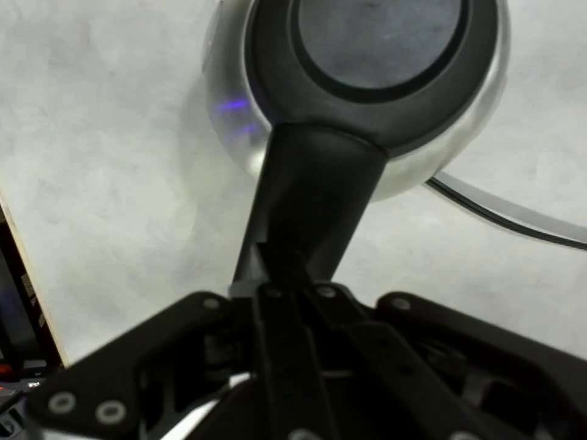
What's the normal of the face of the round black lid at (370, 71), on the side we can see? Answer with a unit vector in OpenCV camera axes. [-0.02, 0.22, -0.97]
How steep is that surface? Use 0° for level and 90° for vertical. 2 degrees
